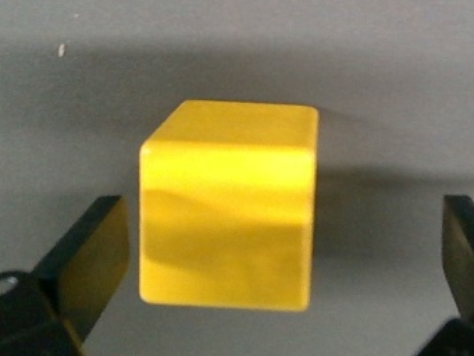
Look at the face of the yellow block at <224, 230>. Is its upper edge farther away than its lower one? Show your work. Normal (right, down, forward): (-0.10, 0.33, -0.94)
Result: No
